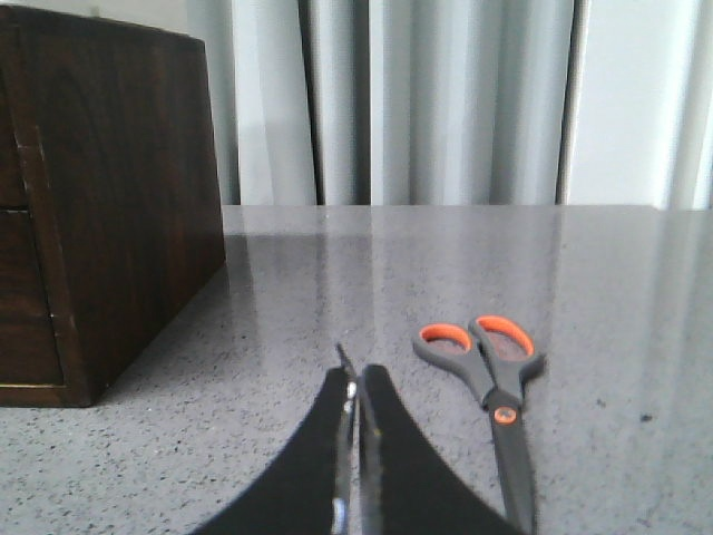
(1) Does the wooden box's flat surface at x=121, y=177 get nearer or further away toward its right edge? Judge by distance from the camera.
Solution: further away
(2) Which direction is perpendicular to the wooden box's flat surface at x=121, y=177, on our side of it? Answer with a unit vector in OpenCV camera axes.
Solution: (1.00, 0.02, -0.08)
